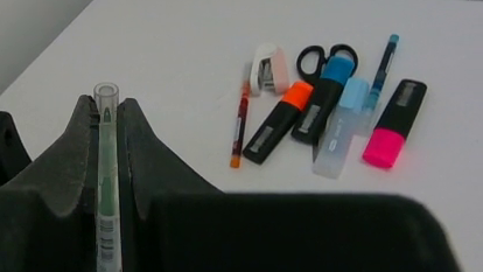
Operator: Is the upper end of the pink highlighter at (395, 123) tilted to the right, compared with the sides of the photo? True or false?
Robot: True.
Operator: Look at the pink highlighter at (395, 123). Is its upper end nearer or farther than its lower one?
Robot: Farther.
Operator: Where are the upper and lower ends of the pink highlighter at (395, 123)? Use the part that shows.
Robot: (415, 80) and (375, 166)
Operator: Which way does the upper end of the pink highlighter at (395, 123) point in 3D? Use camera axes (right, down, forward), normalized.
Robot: [0.50, -0.72, 0.48]
